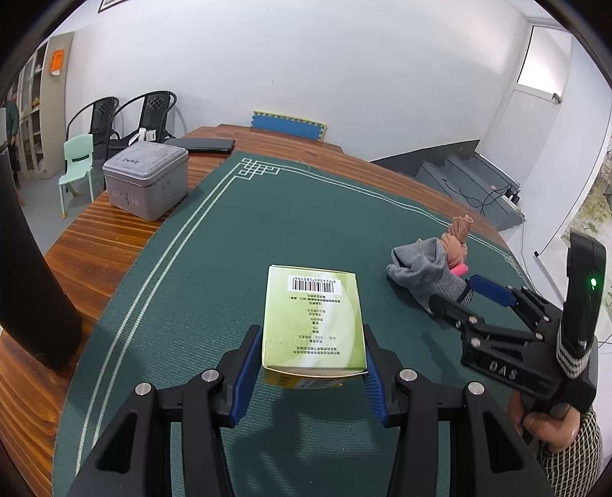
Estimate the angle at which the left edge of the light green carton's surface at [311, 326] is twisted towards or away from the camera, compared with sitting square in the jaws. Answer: 9 degrees towards the camera.
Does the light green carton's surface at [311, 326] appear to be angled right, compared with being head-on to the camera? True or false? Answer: True.
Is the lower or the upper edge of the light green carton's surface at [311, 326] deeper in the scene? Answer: The upper edge.
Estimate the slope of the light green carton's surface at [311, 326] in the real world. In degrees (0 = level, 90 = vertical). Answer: 10 degrees.
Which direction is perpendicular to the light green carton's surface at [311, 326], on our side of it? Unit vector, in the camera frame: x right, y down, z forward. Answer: (0.16, -0.63, -0.76)
